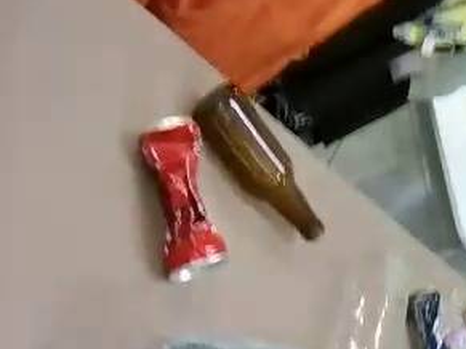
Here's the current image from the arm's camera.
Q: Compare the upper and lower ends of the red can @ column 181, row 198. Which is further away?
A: The upper end
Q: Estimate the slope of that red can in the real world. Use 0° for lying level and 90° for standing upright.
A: 1°
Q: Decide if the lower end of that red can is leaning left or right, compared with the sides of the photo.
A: Right
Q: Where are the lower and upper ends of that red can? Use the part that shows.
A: column 199, row 277 and column 167, row 118
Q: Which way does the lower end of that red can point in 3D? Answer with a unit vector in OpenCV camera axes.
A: x=0.23, y=0.89, z=-0.38
